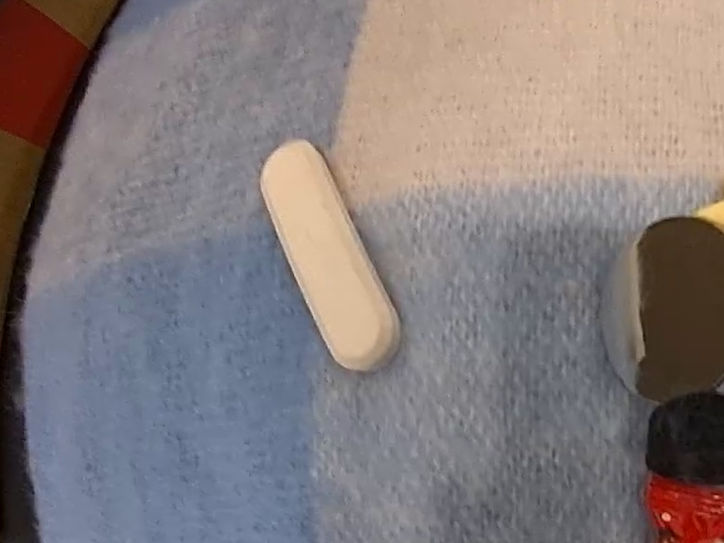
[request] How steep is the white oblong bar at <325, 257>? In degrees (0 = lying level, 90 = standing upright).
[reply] 0 degrees
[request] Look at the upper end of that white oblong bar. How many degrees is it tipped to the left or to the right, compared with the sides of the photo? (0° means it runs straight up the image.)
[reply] 23 degrees to the left
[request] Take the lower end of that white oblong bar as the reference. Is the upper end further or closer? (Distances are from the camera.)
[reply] Further
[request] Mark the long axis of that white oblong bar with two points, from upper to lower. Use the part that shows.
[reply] <281, 144> and <378, 368>
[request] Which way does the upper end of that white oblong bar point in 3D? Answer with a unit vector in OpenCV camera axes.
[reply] (-0.43, -0.82, 0.38)
